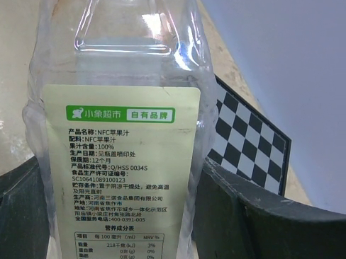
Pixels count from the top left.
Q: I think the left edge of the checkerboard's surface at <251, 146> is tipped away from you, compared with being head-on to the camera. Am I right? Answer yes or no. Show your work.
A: Normal (right, down, forward): [0.58, -0.32, -0.75]
Result: No
